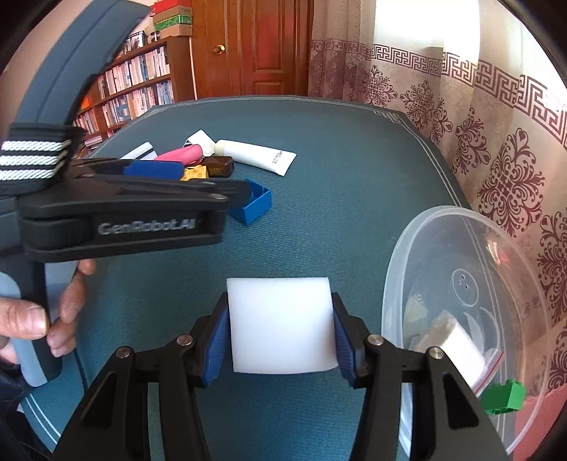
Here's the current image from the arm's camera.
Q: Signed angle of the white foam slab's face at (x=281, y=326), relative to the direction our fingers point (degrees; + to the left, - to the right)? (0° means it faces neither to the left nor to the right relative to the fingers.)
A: -2
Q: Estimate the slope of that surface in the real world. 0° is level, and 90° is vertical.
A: 12°
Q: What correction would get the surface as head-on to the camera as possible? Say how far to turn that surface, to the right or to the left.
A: turn it to the left by 3°
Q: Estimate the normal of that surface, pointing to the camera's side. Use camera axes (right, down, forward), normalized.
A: [0.05, -0.50, -0.87]
